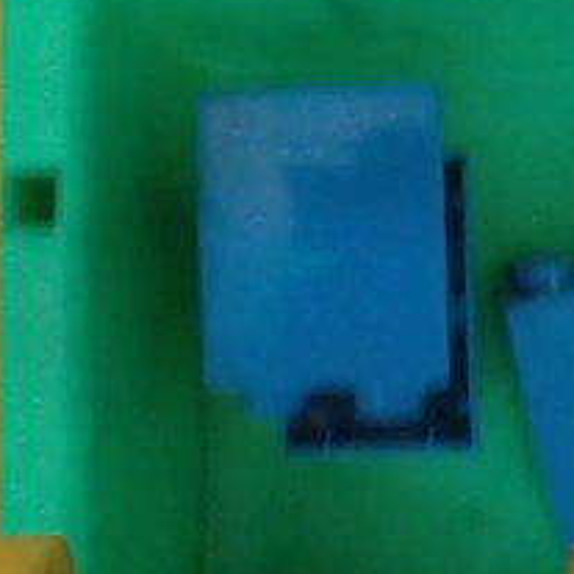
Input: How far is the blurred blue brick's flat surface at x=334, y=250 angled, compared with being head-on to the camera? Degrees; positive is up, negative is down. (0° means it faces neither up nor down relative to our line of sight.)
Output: -3
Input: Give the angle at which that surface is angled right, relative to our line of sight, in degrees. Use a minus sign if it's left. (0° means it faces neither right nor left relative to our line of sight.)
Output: -2
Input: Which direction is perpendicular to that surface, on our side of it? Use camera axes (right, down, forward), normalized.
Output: (-0.09, 0.08, -0.99)
